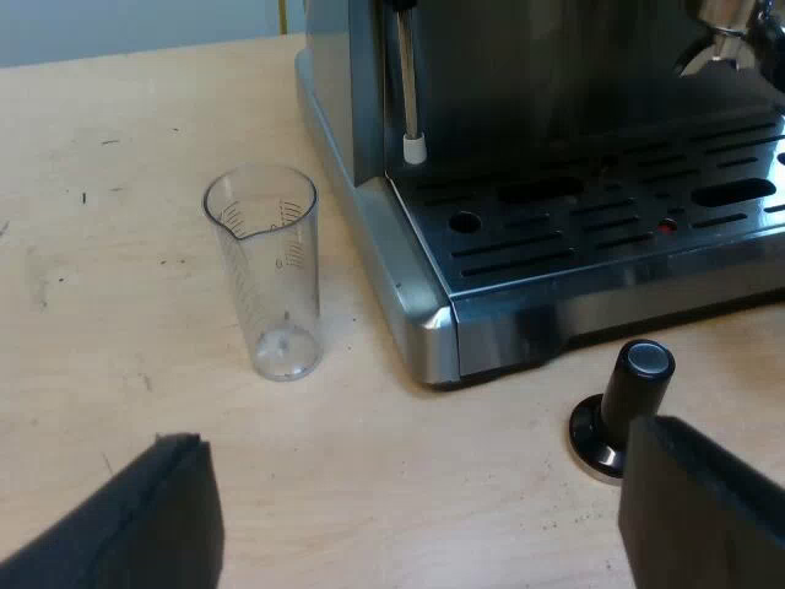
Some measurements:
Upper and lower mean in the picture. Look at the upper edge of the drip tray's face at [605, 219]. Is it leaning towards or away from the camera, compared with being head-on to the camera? away
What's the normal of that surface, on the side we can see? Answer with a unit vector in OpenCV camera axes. [0.02, -0.71, -0.71]
